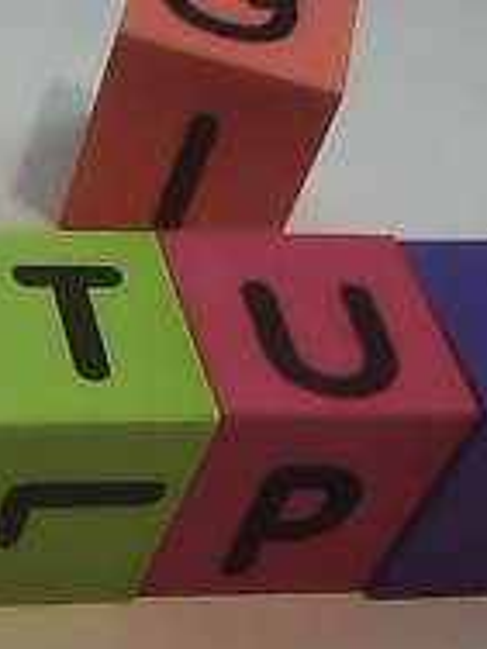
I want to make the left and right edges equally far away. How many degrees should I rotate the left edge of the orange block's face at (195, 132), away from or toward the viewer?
turn it 8° toward the viewer
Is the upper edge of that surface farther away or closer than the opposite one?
closer
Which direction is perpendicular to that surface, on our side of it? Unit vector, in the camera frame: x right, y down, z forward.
x=-0.10, y=0.59, z=-0.80
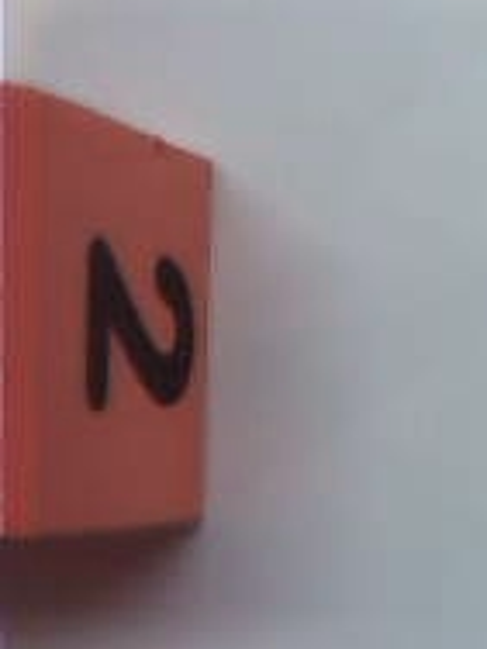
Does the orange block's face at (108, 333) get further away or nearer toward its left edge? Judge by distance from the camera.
nearer
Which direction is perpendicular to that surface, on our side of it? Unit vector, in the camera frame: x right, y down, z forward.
x=0.94, y=0.04, z=-0.34
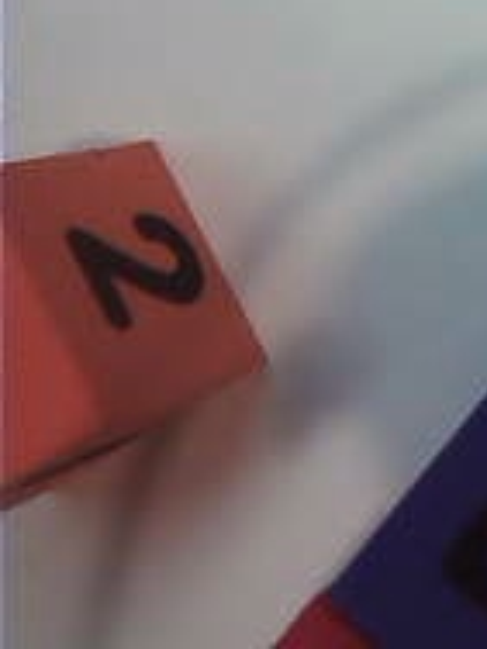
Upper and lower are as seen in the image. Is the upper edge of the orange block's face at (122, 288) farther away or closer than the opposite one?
farther away
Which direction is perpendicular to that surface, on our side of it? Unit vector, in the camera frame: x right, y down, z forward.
x=0.73, y=-0.45, z=-0.52
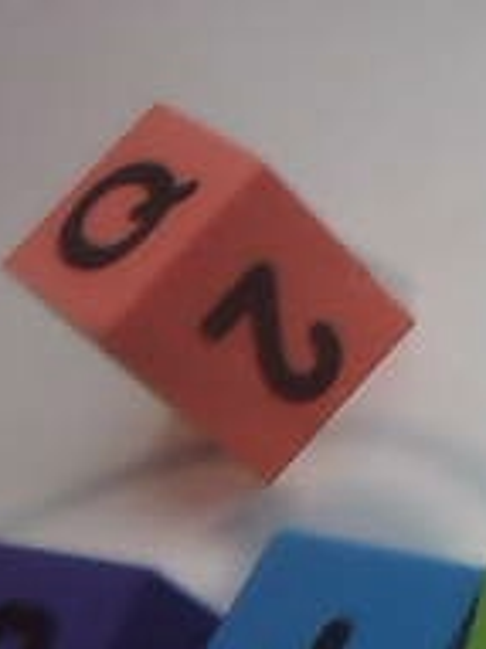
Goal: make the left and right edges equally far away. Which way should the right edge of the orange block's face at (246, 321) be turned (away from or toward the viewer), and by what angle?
turn it 26° toward the viewer
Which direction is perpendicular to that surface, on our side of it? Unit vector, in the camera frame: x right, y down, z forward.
x=0.42, y=0.26, z=-0.87
